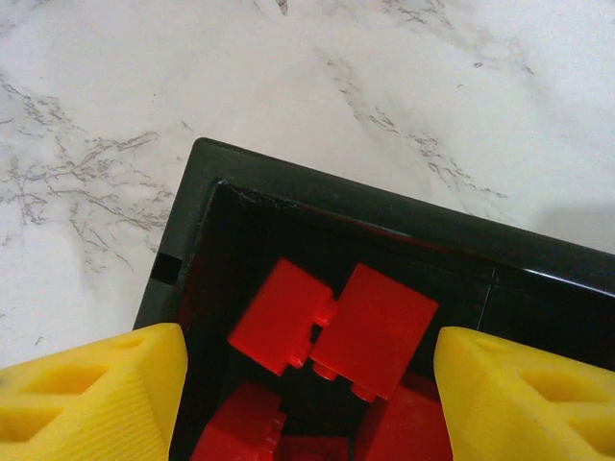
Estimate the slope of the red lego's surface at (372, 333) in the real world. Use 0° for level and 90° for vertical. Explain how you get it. Normal (right, down, forward): [-0.09, -0.08, -0.99]
Up: [-0.10, -0.08, -0.99]
Result: 0 degrees
